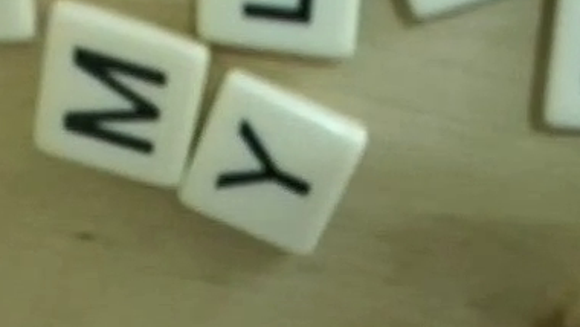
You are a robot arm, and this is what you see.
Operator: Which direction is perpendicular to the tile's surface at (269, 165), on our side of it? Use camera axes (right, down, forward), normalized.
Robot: x=-0.09, y=0.34, z=-0.94
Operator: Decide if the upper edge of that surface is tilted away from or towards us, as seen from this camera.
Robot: towards
